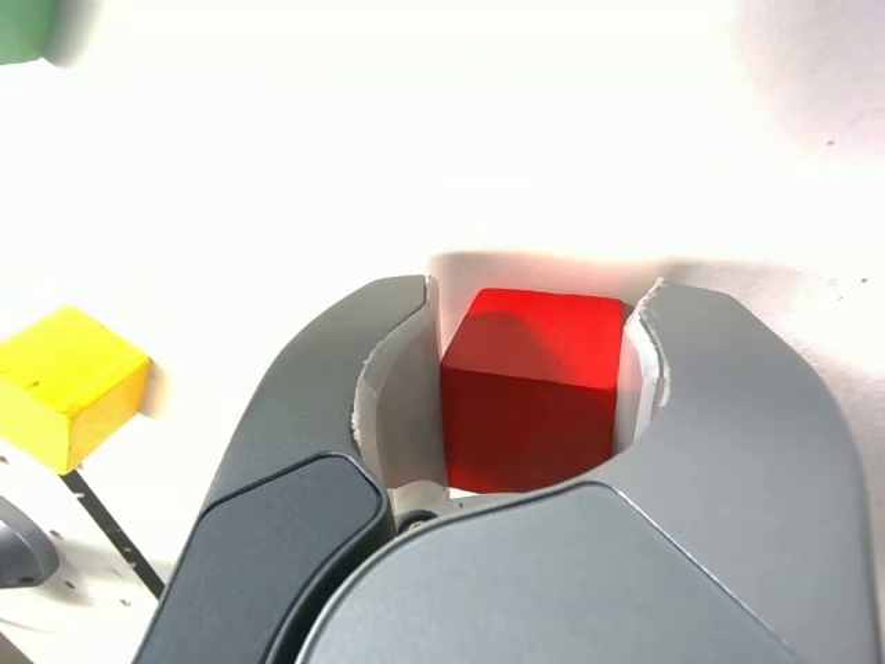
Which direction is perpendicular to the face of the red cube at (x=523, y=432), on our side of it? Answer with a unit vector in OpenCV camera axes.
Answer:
(-0.29, 0.42, -0.86)
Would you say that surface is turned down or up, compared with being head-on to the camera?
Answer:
Down.
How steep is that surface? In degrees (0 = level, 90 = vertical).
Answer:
7 degrees.
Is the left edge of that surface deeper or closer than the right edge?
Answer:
Deeper.
